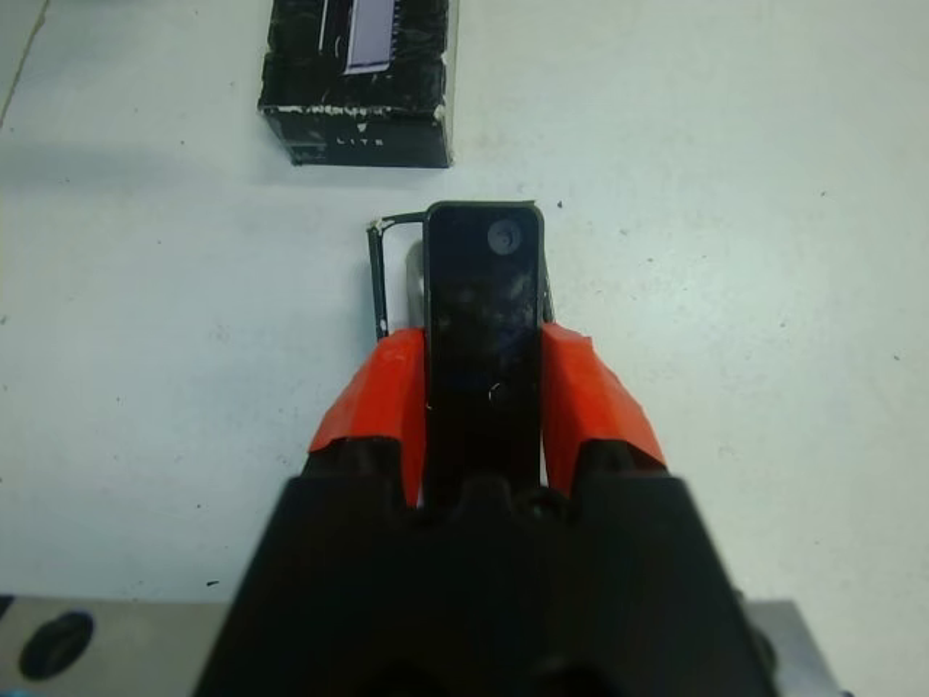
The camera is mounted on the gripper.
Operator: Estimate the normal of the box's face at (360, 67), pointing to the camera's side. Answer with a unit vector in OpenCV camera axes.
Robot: [-0.05, -0.18, -0.98]
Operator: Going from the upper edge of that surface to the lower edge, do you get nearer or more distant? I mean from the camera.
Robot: Nearer.
